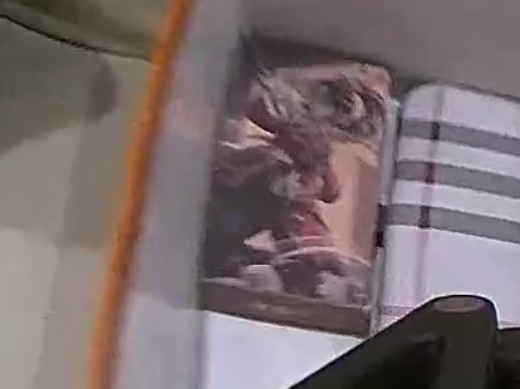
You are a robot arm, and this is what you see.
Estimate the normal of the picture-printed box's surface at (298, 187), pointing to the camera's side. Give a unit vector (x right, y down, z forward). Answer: [0.03, -0.43, -0.90]
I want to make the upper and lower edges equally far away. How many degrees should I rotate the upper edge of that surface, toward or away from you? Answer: Turn it toward me by 26°
